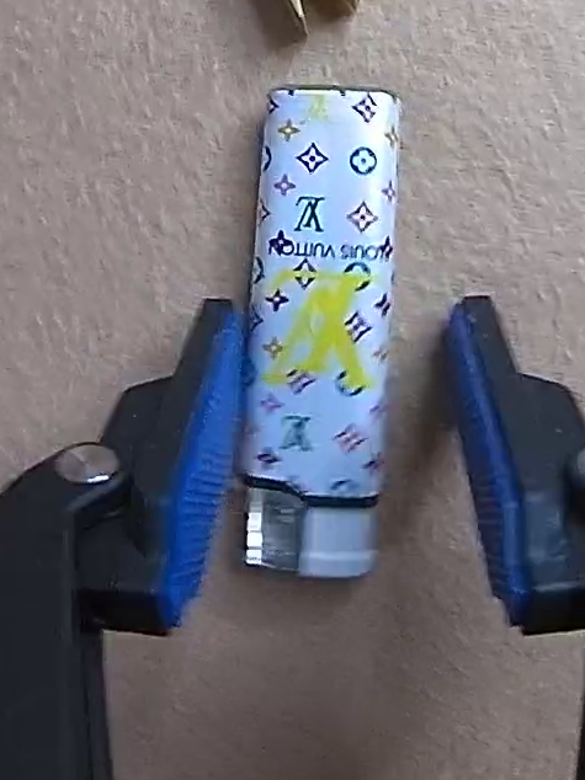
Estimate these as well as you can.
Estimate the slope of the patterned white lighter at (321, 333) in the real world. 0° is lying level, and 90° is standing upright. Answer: 1 degree.
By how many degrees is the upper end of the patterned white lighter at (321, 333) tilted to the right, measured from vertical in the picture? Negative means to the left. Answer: 2
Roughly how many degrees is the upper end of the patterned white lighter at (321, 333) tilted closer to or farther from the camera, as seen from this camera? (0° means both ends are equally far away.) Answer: Closer by 4 degrees.
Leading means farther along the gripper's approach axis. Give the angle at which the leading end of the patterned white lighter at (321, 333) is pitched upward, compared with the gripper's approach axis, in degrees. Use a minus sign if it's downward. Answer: 63
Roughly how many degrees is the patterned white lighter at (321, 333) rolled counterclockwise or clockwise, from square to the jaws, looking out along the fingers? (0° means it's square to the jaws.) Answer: CW by 2 degrees.
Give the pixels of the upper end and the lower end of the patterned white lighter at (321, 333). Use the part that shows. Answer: (329, 87) and (315, 577)
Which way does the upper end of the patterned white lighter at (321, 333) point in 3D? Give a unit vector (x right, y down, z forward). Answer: x=0.03, y=-0.99, z=-0.14
